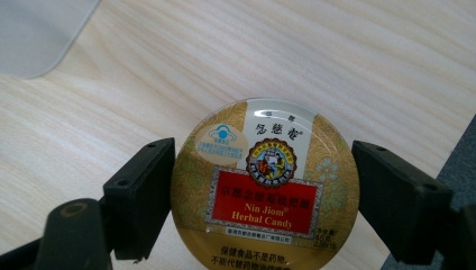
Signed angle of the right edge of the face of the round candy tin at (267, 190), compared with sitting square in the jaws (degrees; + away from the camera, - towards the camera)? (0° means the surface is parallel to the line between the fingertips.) -2
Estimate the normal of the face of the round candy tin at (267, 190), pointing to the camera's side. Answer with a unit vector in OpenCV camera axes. x=-0.03, y=0.03, z=-1.00
